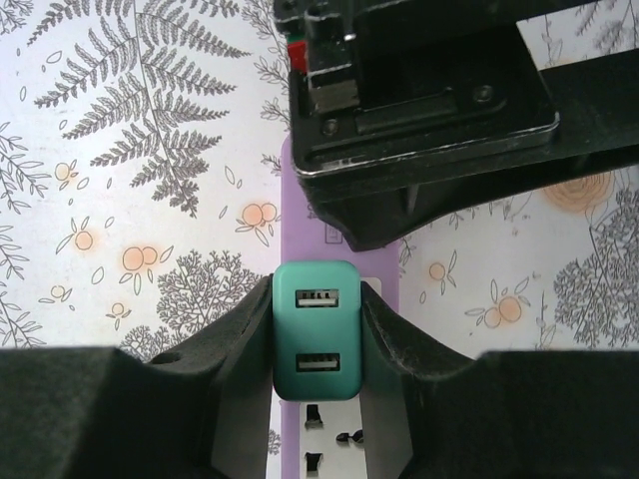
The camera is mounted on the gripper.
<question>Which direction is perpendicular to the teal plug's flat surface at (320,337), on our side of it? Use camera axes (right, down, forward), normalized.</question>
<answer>(-0.05, -0.19, -0.98)</answer>
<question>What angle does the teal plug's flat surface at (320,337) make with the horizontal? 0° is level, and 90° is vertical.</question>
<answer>11°</answer>
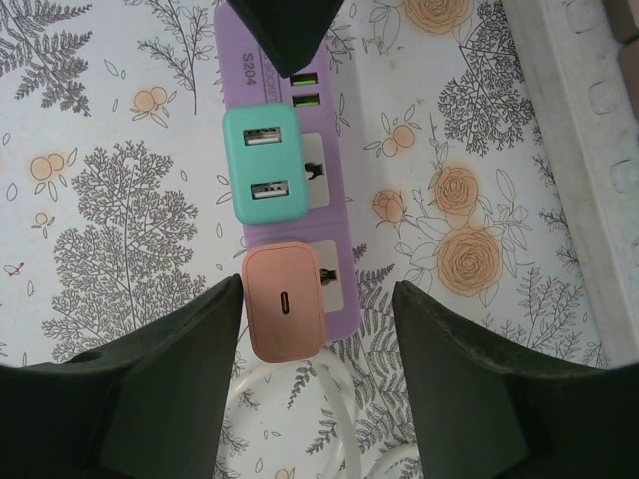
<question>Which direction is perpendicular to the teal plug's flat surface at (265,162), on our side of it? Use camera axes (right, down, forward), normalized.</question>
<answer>(0.15, 0.04, -0.99)</answer>
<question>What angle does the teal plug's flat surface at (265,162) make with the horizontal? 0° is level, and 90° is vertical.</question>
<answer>1°</answer>
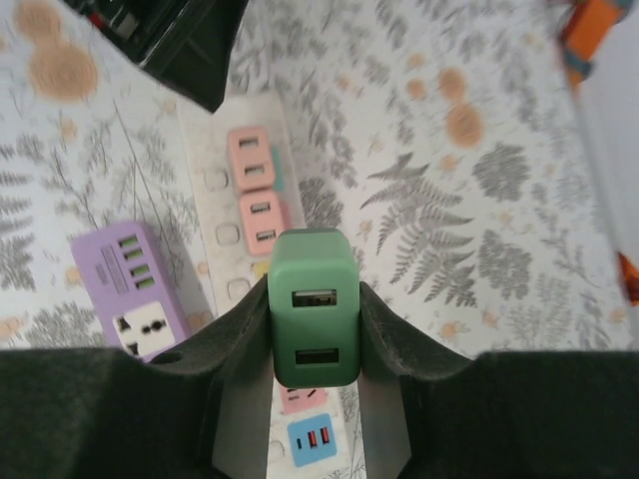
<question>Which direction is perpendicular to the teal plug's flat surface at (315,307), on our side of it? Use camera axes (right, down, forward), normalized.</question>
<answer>(0.01, 0.22, -0.98)</answer>
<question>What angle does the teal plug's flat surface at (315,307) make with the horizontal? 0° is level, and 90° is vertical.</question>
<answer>19°</answer>
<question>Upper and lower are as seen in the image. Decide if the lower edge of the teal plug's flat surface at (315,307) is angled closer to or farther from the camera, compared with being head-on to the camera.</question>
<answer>farther</answer>
